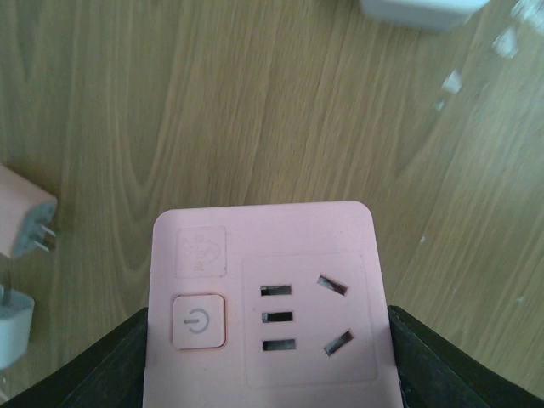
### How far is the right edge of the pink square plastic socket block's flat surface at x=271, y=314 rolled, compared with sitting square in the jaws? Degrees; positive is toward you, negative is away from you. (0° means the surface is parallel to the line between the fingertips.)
-1

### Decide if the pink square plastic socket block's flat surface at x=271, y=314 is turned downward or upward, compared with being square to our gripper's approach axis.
upward

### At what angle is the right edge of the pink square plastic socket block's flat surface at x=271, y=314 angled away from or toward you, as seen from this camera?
0°

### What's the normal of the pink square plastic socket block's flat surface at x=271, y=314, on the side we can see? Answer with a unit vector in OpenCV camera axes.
(0.01, -0.24, -0.97)

